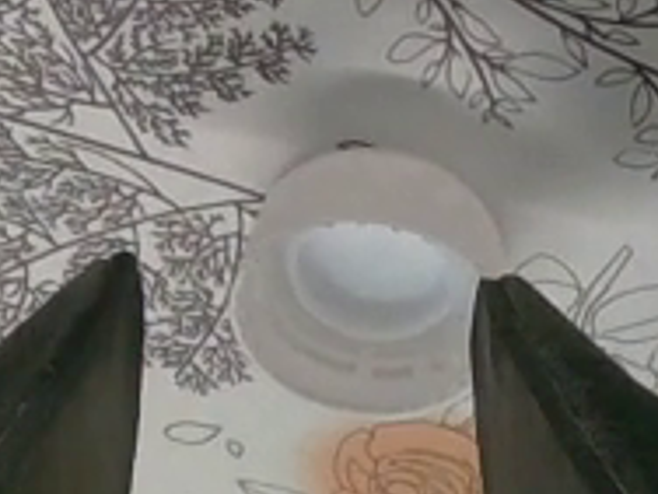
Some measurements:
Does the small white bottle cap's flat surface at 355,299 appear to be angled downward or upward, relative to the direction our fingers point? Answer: upward
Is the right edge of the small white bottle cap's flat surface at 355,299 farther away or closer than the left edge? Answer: closer
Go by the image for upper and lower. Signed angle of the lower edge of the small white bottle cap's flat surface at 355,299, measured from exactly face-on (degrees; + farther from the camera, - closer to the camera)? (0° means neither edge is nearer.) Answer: 37
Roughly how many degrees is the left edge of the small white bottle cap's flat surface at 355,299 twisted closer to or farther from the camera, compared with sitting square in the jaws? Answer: farther from the camera by 12 degrees
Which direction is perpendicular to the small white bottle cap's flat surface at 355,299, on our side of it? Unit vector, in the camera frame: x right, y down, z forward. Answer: x=-0.21, y=0.56, z=-0.80
